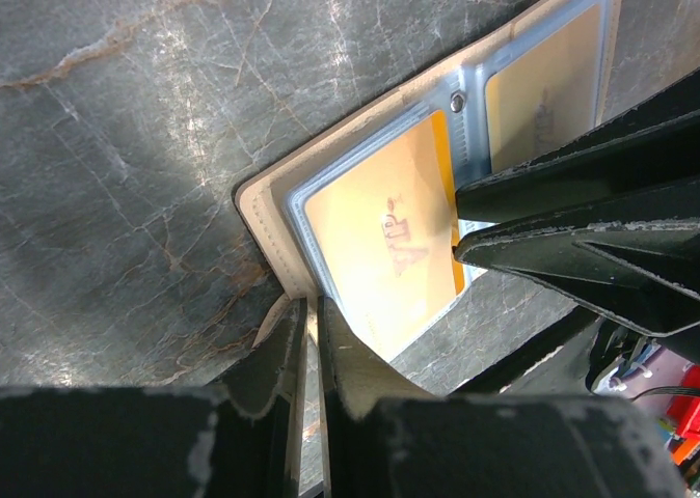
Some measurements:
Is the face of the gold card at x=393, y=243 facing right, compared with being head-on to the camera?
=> Yes.
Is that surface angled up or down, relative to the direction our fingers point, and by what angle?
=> Up by 21°.
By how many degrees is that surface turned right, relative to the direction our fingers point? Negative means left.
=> 34
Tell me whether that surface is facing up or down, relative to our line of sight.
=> Down.
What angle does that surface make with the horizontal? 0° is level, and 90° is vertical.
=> 2°.
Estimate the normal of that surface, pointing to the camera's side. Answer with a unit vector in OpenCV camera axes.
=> x=0.58, y=0.41, z=-0.70
